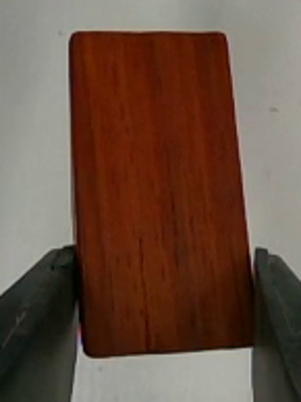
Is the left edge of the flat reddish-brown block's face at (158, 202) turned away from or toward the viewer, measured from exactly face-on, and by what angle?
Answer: Toward by 7 degrees
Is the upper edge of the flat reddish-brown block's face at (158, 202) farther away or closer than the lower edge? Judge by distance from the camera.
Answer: Farther away
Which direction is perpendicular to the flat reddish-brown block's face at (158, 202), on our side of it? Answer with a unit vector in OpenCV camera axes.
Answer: (0.10, -0.29, -0.95)
